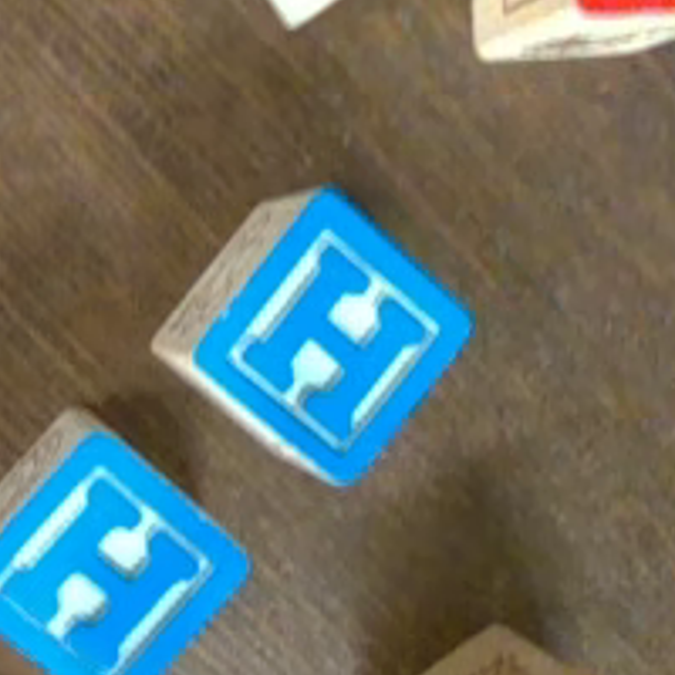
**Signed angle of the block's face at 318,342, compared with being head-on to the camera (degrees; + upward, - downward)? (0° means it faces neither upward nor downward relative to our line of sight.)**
-4

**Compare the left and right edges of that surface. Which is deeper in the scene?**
right

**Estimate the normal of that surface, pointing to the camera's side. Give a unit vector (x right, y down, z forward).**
x=0.33, y=0.05, z=-0.94

